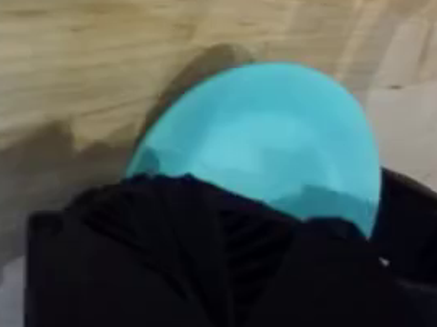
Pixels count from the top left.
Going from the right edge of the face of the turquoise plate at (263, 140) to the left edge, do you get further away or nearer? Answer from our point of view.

Nearer

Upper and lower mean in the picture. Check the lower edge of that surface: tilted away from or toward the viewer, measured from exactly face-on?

Away

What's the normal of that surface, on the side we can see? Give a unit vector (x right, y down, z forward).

x=0.55, y=0.30, z=-0.78

